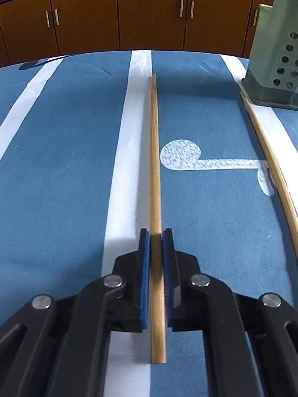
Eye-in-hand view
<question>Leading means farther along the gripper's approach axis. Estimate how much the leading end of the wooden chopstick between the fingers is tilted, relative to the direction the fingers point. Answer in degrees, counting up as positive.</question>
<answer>35</answer>
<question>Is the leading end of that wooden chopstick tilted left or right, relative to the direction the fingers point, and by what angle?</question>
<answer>left by 1 degree</answer>
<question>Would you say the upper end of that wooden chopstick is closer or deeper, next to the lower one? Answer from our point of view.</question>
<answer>deeper</answer>
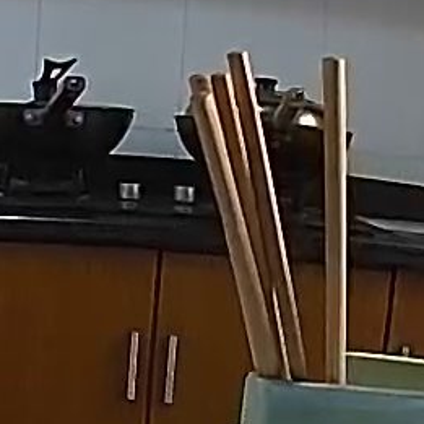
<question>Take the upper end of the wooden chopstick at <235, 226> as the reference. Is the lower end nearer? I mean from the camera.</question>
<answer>no</answer>
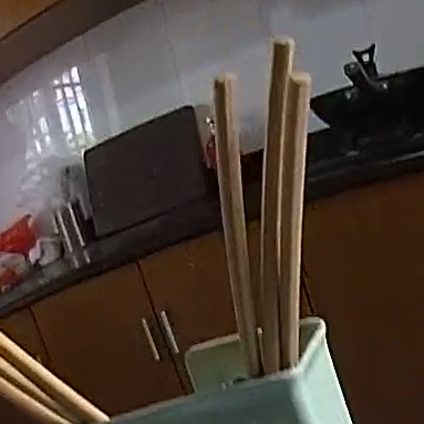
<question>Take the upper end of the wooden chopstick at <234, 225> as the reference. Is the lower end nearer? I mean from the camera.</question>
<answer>no</answer>
